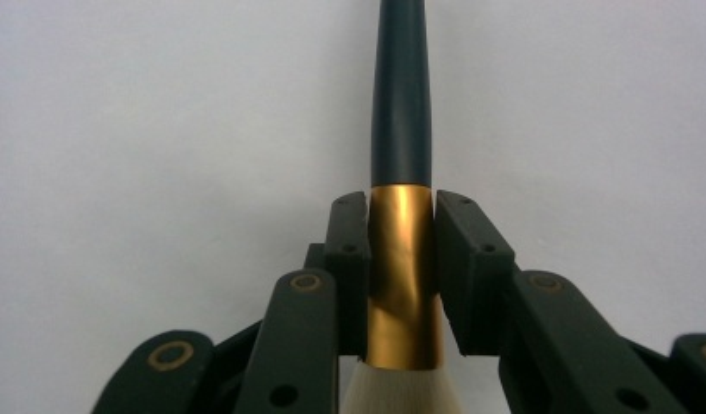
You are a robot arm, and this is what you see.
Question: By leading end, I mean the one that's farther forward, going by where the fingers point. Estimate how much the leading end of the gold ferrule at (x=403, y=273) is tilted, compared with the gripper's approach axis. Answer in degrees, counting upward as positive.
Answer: 59

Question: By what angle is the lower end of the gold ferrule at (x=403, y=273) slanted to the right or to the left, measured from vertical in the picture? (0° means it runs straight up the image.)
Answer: 1 deg right

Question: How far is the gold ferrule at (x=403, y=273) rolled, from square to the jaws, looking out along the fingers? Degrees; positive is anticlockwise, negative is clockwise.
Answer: 0

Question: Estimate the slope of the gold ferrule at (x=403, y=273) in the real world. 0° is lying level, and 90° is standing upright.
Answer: 9 deg

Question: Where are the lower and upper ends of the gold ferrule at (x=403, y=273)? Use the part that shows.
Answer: (x=404, y=369) and (x=401, y=185)

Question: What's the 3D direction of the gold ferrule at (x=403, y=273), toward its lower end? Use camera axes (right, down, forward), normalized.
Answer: (-0.01, 0.97, -0.23)

